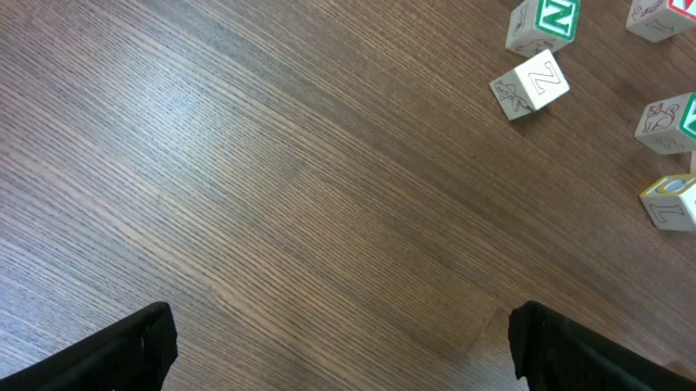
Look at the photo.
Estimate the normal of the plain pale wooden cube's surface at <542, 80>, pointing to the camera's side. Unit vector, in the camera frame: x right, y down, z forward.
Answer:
x=0.13, y=-0.06, z=-0.99
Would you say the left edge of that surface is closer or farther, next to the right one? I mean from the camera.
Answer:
Closer.
